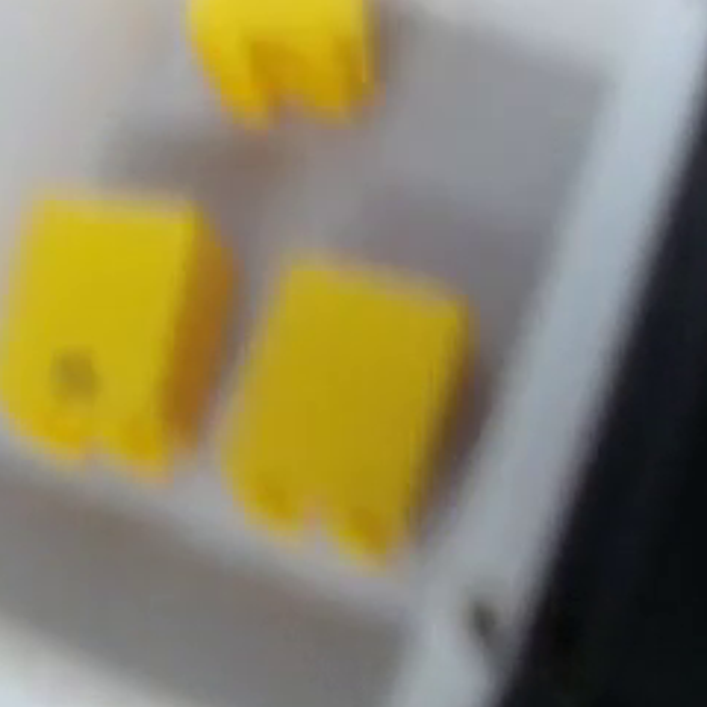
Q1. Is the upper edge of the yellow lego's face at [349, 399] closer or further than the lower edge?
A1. Further.

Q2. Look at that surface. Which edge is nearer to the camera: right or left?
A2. Right.

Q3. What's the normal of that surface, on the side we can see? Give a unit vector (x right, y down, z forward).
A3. (-0.15, -0.27, -0.95)

